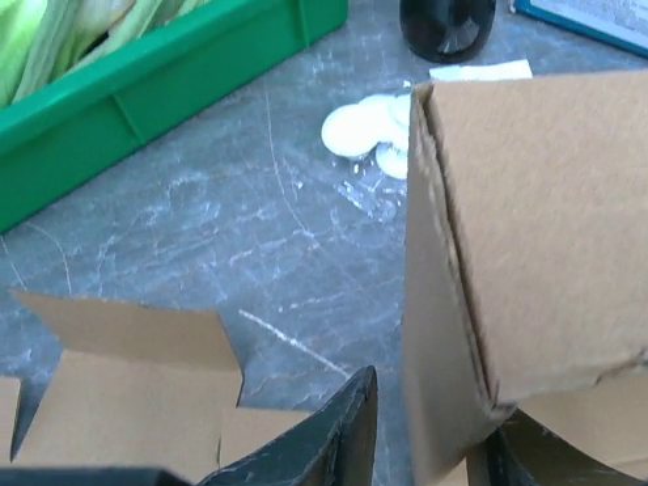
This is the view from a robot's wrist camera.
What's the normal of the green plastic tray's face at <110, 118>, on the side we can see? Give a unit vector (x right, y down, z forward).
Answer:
[0.67, 0.67, -0.32]
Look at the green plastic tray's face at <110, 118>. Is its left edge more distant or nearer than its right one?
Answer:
Nearer.
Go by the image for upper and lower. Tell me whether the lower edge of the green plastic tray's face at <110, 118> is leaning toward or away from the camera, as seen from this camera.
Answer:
Away from the camera.
